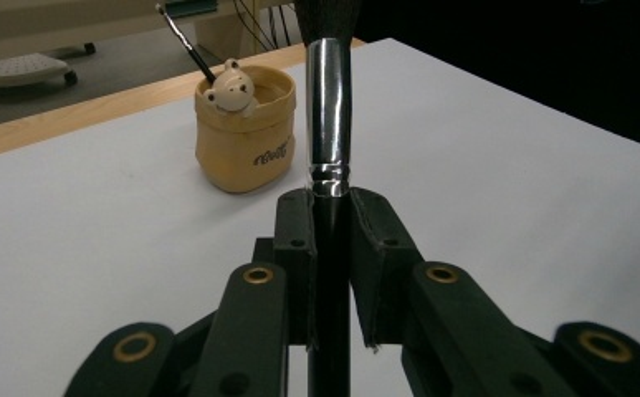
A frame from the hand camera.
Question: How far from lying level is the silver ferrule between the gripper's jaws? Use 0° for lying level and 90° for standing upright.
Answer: 45 degrees

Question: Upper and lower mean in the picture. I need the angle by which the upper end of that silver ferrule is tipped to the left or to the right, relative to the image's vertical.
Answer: 0 degrees

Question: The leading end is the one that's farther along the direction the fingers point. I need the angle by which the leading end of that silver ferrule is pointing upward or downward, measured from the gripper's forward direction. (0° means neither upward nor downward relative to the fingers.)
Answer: 71 degrees upward

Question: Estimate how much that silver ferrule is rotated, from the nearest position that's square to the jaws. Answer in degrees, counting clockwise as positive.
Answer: 0

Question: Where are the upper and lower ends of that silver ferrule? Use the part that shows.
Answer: 328,38 and 328,196

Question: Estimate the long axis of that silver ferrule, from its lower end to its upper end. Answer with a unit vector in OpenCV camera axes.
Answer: (0.00, -1.00, 0.02)

